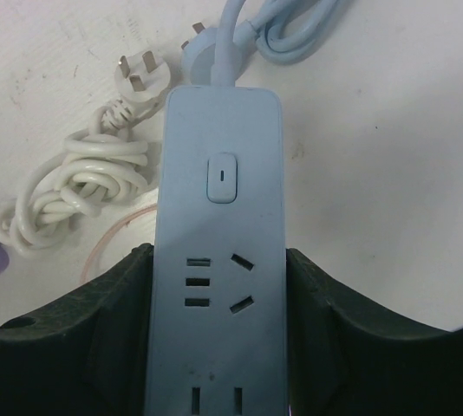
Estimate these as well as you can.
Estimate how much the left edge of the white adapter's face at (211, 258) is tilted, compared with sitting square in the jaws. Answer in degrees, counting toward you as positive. 1
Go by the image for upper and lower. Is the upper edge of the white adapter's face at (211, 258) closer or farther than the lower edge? farther
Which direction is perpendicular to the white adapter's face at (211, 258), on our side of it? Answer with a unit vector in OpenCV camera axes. (0.04, -0.30, -0.95)
